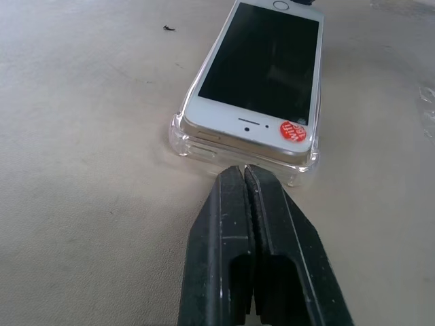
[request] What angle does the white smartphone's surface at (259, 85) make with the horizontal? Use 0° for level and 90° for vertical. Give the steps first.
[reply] Normal (right, down, forward): x=0.10, y=-0.51, z=-0.86
Up: x=0.11, y=-0.59, z=-0.80
Result: 6 degrees
